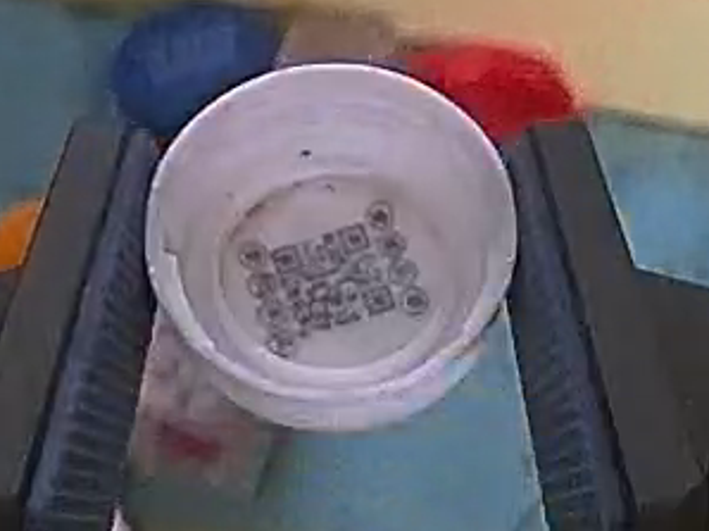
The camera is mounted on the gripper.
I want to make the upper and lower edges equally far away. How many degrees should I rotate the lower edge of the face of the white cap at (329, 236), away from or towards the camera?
0 degrees.
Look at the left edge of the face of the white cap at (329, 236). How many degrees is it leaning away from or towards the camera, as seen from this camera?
Away by 8 degrees.
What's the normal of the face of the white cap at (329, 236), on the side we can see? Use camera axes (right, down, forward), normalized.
x=-0.12, y=0.02, z=-0.99
